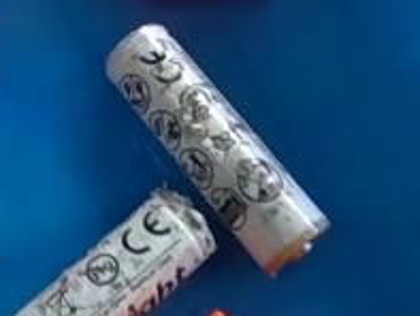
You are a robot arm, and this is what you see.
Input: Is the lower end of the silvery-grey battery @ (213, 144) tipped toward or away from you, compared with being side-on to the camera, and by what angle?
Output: 9° toward.
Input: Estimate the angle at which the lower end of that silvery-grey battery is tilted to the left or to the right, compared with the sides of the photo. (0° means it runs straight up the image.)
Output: 37° right.
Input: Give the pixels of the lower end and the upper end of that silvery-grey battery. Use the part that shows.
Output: (299, 258) and (130, 34)
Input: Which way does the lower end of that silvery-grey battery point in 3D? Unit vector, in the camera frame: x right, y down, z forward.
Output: [0.59, 0.79, -0.15]
